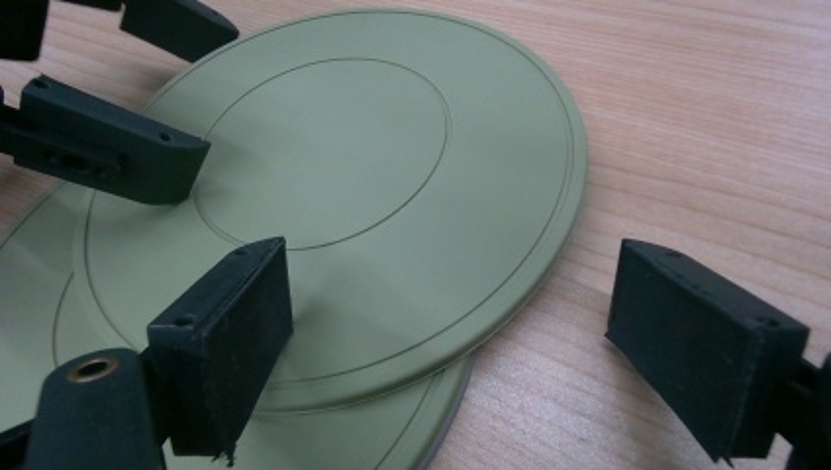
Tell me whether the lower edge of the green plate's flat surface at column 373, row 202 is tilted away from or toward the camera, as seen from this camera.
Toward.
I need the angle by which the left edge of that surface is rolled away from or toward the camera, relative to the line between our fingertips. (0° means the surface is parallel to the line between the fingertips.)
Away by 9°.
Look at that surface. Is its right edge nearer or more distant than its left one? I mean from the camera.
Nearer.
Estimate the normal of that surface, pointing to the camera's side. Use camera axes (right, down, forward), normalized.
(-0.15, -0.54, -0.83)
